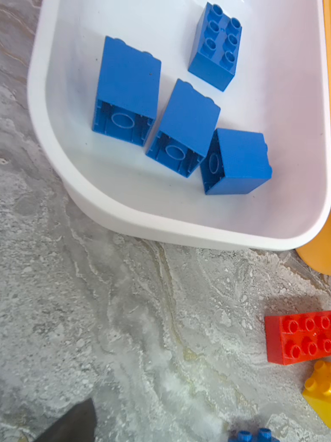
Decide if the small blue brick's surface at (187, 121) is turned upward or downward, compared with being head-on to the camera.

up

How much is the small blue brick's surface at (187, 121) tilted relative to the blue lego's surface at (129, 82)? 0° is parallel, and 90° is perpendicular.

1 degree

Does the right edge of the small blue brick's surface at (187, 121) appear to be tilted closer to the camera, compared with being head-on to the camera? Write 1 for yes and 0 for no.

0

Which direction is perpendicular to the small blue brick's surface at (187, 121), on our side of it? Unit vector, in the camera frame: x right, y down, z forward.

[0.29, -0.28, -0.92]

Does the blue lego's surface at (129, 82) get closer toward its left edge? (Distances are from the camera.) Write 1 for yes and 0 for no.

1

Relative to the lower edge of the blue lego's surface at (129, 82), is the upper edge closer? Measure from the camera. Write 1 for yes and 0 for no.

0

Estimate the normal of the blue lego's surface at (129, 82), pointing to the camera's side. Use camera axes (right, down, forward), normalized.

[0.28, -0.29, -0.91]

